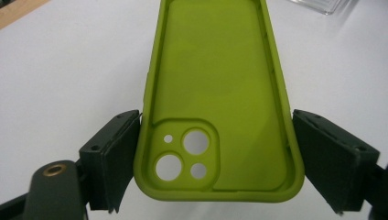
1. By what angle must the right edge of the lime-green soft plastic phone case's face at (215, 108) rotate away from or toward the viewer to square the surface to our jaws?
turn it away from the viewer by 2°
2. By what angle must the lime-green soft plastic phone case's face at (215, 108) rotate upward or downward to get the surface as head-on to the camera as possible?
turn it down by 29°
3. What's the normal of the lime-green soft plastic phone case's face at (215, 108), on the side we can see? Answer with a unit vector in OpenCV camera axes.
(-0.03, -0.47, -0.88)
